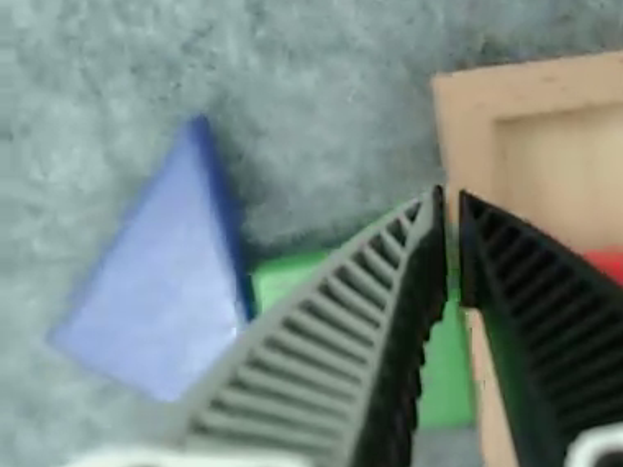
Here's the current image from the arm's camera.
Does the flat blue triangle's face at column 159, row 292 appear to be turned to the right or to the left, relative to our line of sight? To the left
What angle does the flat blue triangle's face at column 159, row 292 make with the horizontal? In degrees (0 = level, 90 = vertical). 2 degrees
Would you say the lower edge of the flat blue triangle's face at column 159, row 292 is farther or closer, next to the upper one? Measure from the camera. Farther
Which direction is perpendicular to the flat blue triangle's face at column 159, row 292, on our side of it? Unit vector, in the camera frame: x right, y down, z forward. [-0.19, 0.23, -0.95]
